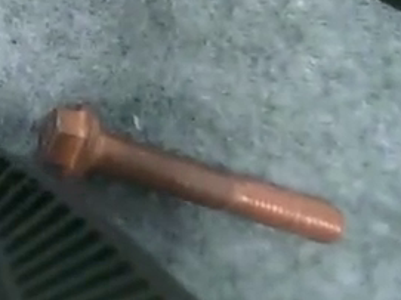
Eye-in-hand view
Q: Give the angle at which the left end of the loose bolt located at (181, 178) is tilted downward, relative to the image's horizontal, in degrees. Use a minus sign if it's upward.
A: -17
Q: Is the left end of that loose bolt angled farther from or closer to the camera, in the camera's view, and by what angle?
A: Closer by 25°
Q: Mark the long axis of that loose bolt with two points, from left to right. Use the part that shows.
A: (40, 135) and (344, 227)
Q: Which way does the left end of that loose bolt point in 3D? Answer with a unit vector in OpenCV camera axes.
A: x=-0.87, y=-0.25, z=-0.42
